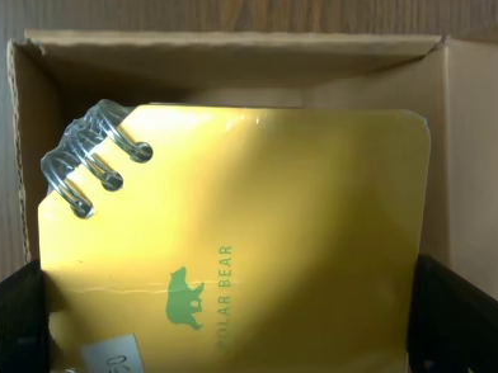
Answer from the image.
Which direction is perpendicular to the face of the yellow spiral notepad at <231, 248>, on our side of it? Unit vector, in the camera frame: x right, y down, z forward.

[0.12, 0.20, -0.97]

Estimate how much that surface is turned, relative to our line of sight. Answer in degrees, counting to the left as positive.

-5

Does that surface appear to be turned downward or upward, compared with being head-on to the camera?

down

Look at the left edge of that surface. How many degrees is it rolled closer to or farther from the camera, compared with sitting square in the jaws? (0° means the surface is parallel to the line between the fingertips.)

closer by 4 degrees

